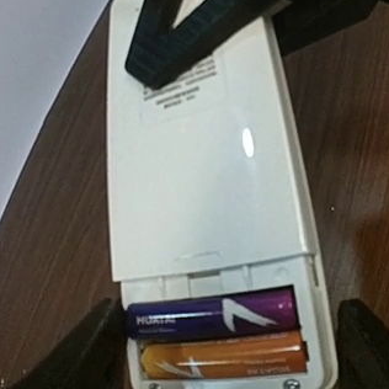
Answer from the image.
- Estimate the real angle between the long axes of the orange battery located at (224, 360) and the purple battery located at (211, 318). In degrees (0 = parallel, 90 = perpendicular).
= 2°.
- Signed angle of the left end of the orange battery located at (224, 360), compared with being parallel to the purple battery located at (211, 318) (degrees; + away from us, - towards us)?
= 2
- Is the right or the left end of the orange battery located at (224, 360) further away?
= The left end.
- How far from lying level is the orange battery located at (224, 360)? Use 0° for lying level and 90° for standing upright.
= 8°.
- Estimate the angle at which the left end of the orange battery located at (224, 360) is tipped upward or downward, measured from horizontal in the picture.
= Downward by 3°.
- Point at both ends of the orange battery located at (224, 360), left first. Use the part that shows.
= (142, 361) and (306, 352)
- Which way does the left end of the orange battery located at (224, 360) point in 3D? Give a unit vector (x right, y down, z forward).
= [-0.87, 0.21, 0.44]
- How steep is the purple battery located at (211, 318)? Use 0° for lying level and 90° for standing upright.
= 10°.
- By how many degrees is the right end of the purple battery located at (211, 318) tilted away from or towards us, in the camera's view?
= Towards us by 26°.
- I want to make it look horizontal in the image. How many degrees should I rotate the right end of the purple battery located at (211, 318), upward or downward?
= Turn it downward by 6°.
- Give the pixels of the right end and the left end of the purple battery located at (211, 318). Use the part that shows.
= (296, 307) and (127, 324)
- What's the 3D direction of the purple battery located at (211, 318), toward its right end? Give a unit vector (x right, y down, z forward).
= [0.89, -0.20, -0.41]
